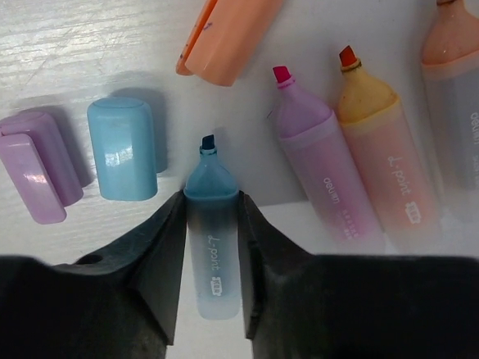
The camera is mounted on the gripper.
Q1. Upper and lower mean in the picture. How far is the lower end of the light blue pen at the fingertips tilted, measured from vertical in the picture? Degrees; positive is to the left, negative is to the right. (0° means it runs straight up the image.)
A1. -4

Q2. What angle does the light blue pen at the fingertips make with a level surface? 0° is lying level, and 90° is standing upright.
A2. 4°

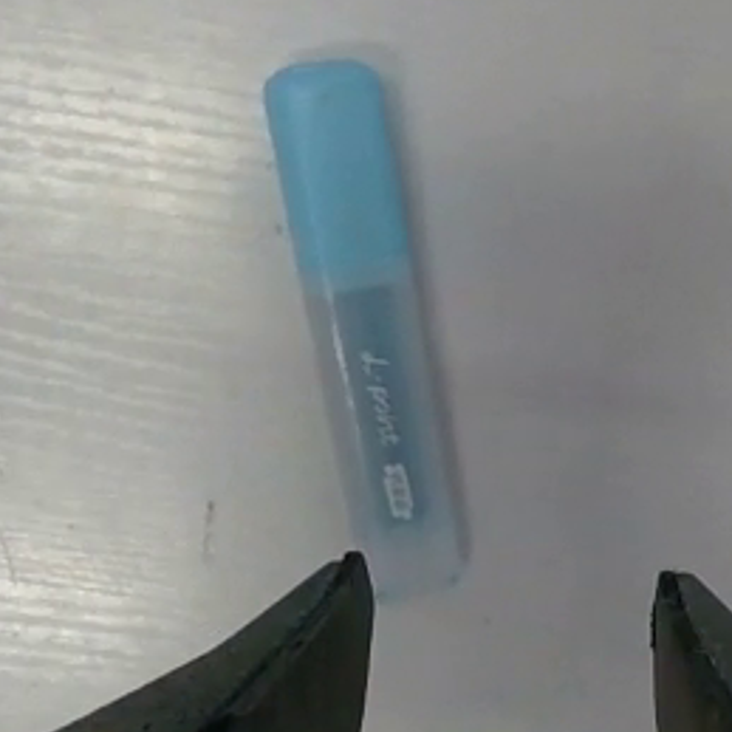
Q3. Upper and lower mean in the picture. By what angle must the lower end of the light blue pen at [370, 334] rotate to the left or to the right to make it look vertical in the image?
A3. turn it left by 11°

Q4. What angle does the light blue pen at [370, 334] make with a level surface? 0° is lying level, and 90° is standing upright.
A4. 3°

